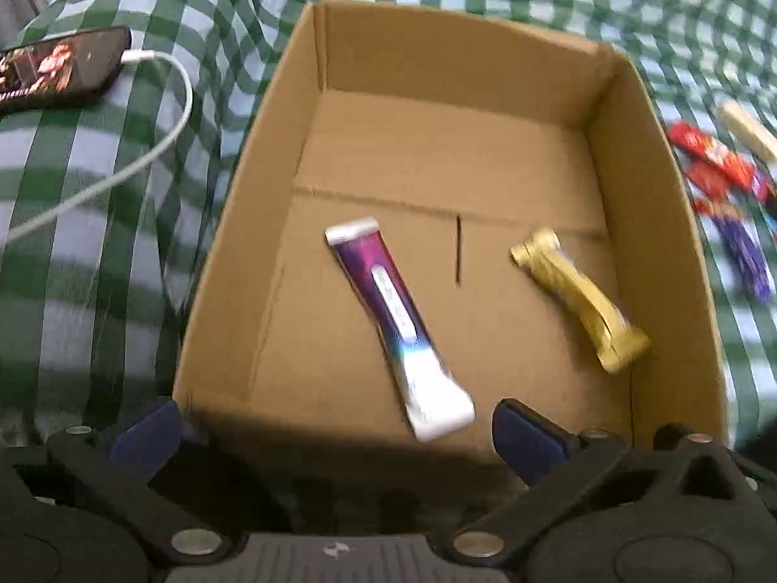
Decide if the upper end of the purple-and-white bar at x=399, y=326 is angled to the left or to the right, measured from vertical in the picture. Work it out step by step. Ends: upper x=348, y=218; lower x=448, y=435
Result: left
